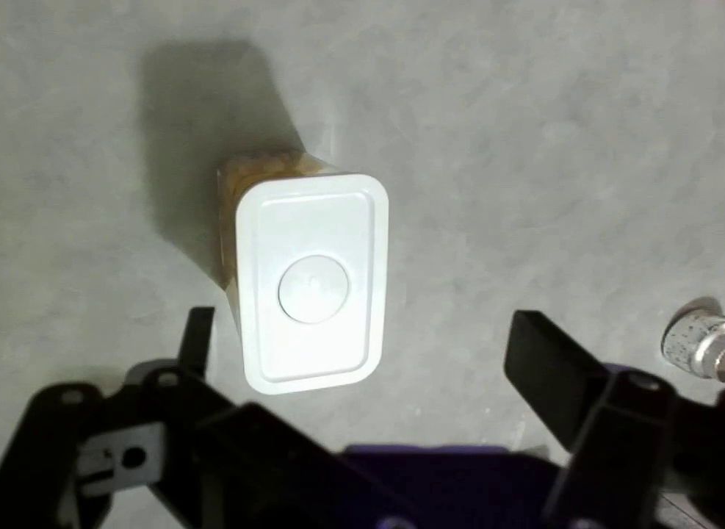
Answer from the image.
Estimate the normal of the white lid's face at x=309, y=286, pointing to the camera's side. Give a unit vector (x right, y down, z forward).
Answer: x=0.35, y=0.34, z=-0.88
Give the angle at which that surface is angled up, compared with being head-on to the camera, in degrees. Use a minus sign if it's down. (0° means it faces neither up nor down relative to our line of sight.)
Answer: -23
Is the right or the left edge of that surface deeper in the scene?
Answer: Right
